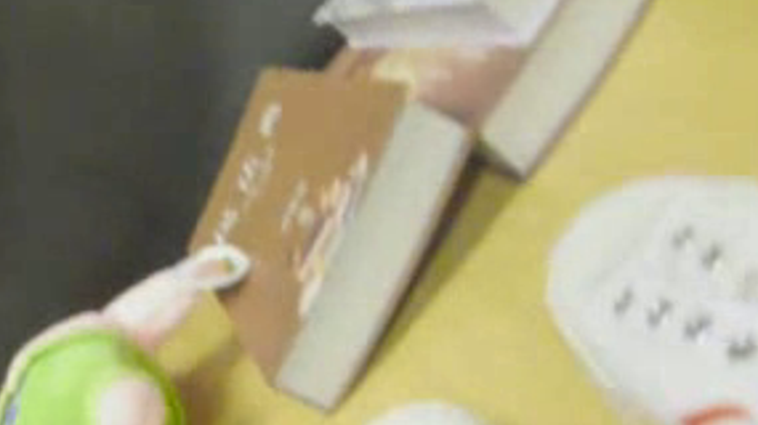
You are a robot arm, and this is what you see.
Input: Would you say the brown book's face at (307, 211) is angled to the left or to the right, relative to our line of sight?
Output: To the left.
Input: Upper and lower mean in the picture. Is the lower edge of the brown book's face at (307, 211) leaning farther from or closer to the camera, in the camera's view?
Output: Closer to the camera.
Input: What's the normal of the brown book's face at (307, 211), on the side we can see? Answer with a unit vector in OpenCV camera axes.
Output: x=-0.82, y=-0.44, z=-0.37
